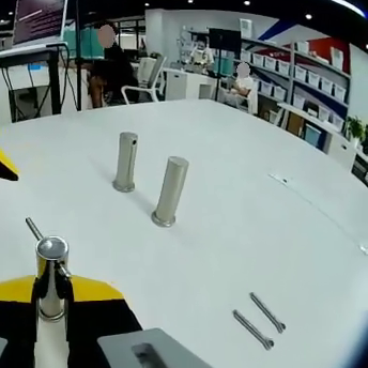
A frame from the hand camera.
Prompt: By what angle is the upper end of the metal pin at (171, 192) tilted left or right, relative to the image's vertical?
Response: 15° right

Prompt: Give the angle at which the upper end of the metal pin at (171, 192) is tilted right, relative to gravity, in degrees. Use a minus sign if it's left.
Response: 0

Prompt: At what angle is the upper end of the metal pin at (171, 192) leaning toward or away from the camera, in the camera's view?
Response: 31° toward

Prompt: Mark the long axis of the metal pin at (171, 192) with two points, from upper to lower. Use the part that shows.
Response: (179, 157) and (161, 226)

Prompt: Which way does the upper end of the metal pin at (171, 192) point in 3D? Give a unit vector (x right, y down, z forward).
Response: x=0.25, y=-0.85, z=-0.46

